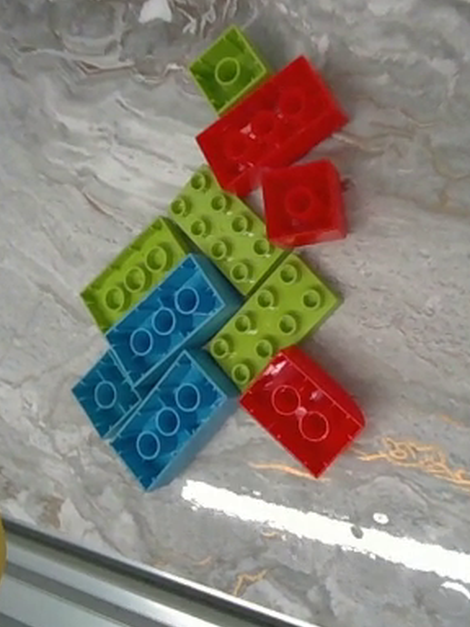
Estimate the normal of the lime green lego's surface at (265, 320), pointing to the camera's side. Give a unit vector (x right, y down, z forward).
[-0.46, -0.01, -0.89]
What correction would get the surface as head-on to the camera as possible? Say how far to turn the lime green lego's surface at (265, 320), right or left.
Turn it 25° right
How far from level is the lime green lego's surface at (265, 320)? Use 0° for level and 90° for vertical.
1°
